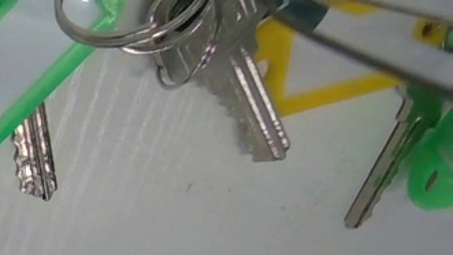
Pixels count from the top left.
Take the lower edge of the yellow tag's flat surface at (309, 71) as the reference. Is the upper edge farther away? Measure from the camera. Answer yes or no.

no

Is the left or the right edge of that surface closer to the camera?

the left edge

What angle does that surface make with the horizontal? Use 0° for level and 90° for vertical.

0 deg

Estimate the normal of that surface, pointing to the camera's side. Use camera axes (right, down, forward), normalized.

[0.67, 0.32, -0.67]

